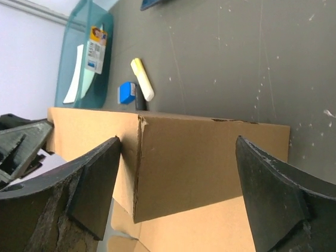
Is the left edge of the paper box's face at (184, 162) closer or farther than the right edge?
closer
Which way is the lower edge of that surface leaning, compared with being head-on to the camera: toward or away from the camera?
away
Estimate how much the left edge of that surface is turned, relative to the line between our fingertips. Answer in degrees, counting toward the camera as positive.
40
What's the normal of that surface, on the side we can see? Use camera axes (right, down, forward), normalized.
(0.60, 0.10, -0.79)
